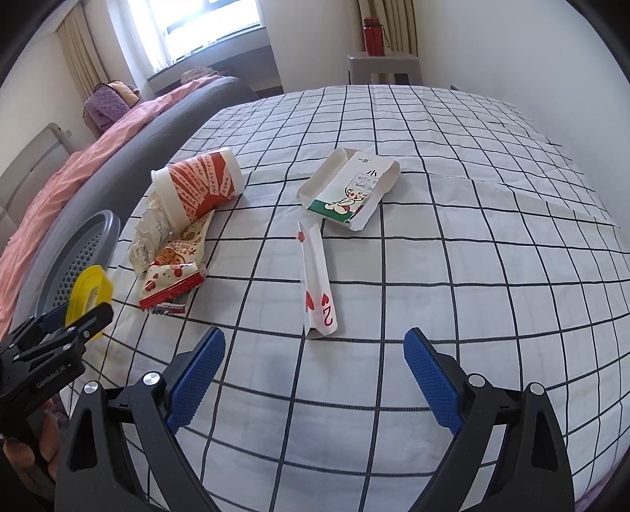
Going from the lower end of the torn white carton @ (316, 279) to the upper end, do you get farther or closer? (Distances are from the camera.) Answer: farther
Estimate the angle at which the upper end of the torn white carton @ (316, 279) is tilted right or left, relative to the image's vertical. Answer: left by 8 deg
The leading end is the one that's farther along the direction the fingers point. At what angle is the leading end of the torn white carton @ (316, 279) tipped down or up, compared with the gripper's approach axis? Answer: up by 38 deg
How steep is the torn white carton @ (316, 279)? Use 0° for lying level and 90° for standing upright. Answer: 1 deg
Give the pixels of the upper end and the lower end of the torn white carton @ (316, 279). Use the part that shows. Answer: (308, 221) and (324, 337)
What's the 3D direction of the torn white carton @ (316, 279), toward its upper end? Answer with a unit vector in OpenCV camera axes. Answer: (-0.11, -0.77, 0.63)
